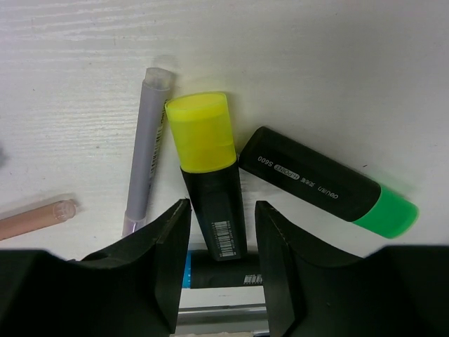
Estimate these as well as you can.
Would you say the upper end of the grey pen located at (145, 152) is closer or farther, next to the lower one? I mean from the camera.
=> closer
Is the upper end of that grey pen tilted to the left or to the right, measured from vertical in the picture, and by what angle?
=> 8° right
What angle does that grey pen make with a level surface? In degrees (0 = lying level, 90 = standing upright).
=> 1°
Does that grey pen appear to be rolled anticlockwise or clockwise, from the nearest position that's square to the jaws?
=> clockwise
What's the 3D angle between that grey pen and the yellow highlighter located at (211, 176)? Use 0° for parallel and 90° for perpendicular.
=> 25°
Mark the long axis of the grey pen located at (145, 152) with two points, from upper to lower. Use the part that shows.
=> (158, 68) and (133, 237)
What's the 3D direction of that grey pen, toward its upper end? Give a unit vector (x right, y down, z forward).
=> [0.28, -0.78, -0.55]
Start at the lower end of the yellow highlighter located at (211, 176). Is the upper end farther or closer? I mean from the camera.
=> closer
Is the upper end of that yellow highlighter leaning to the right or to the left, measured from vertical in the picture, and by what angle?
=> 12° left
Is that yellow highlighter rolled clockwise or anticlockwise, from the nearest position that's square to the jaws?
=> anticlockwise
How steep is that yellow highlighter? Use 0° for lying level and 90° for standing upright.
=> 0°
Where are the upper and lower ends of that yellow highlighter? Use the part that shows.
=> (193, 94) and (230, 260)
